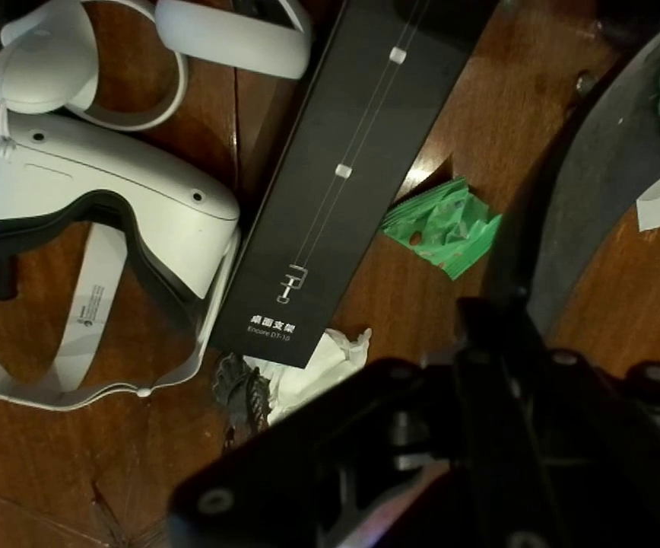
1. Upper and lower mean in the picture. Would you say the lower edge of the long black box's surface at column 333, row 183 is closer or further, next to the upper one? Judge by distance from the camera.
further
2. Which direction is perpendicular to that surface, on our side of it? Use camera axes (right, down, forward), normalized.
(0.05, 0.52, -0.85)
